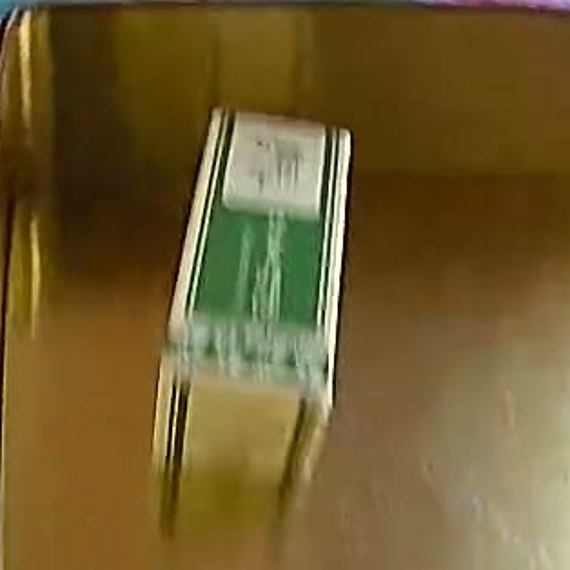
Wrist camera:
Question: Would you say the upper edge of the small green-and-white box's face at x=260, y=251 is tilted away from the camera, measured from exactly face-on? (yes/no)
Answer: yes

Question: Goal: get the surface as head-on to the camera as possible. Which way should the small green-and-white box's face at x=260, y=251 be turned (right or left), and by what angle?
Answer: turn it left by 8°

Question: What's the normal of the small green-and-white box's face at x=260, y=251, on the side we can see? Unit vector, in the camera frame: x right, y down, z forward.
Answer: x=0.12, y=-0.62, z=-0.77

